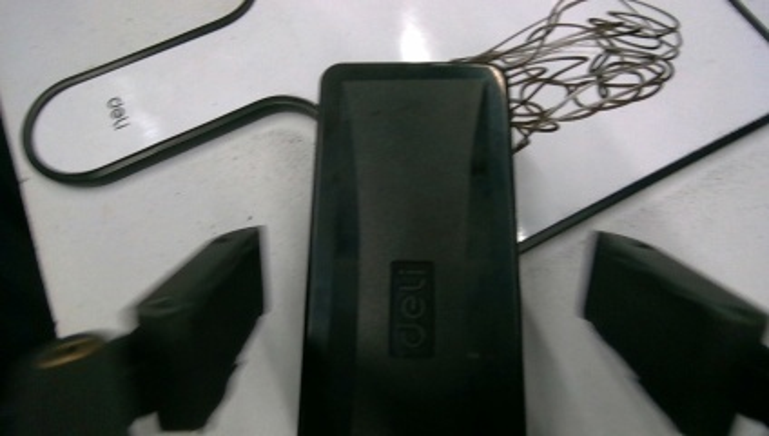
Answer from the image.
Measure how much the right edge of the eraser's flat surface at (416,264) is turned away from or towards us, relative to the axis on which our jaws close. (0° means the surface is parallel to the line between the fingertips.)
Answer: 2 deg towards us
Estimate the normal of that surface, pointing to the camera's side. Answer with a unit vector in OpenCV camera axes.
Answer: [-0.03, -0.25, -0.97]
